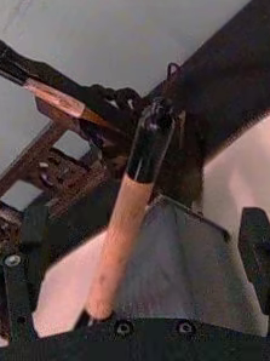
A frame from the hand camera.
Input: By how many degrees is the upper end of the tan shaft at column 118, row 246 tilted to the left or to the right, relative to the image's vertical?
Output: 18 degrees to the right
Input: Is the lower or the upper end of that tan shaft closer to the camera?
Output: The upper end
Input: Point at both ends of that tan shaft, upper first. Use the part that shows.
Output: column 140, row 179 and column 94, row 319
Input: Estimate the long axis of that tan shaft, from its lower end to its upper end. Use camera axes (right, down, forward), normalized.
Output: x=0.27, y=-0.79, z=-0.55
